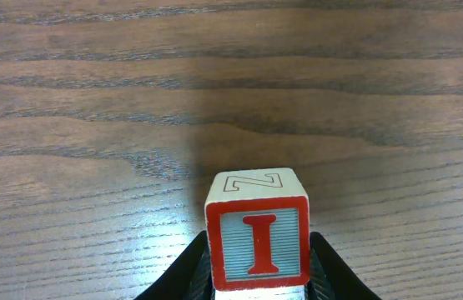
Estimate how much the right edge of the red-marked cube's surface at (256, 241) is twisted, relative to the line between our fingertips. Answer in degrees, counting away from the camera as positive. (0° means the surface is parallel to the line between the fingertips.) 2
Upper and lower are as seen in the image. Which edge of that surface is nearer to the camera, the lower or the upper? Upper.
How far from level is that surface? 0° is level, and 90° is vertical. 1°.
